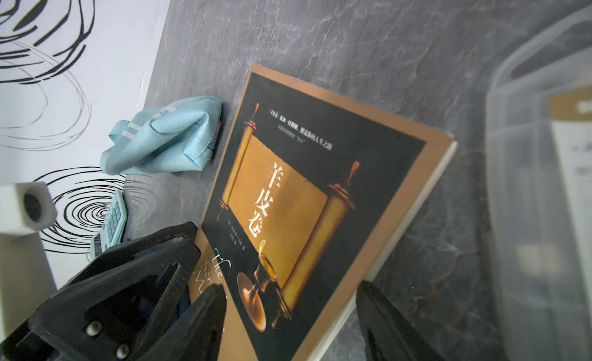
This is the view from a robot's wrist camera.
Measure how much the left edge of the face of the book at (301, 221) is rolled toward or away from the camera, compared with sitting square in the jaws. Away by 45 degrees
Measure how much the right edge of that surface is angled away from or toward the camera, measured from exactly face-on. Toward by 41 degrees
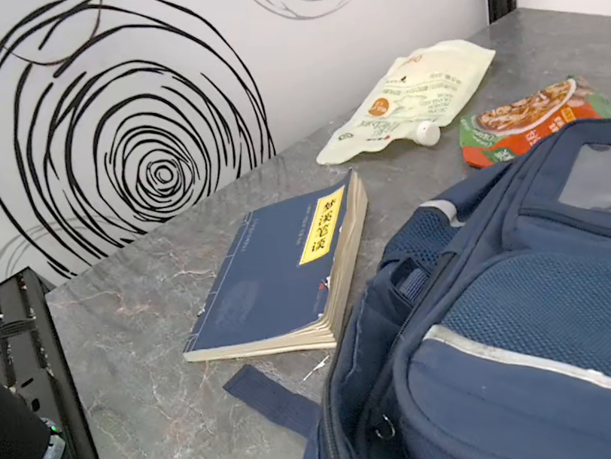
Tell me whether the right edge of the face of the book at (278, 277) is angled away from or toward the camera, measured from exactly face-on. Toward
